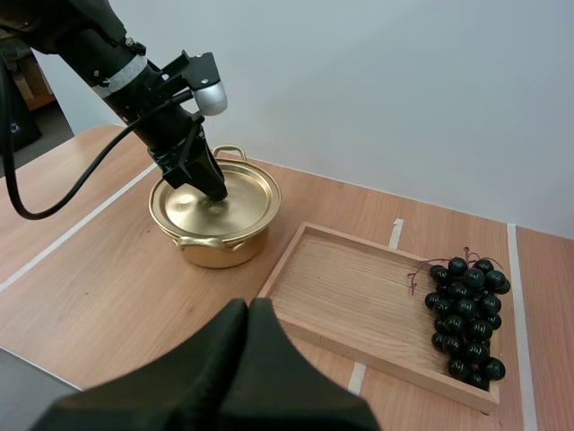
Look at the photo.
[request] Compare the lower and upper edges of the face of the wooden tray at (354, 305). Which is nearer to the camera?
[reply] the lower edge
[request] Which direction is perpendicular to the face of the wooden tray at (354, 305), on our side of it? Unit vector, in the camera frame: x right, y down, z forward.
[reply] [0.01, -0.74, -0.67]
